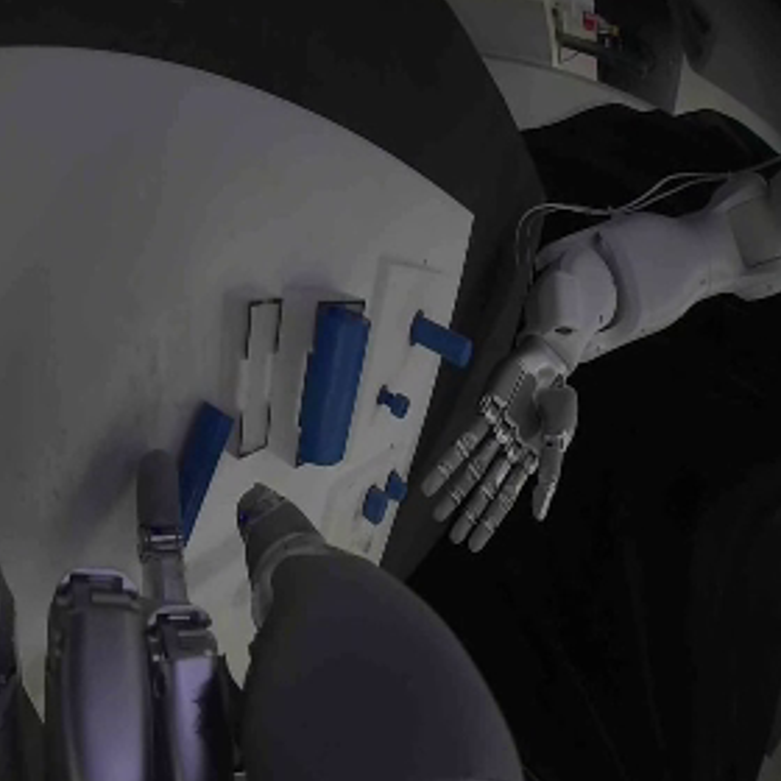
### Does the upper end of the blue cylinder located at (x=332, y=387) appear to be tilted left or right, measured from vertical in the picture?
Right.

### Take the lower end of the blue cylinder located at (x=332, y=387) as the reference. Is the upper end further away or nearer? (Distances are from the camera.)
Nearer.

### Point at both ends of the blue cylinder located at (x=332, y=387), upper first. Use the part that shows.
(x=344, y=306) and (x=318, y=467)

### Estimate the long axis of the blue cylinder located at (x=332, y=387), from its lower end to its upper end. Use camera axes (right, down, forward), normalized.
(0.26, -0.91, -0.32)

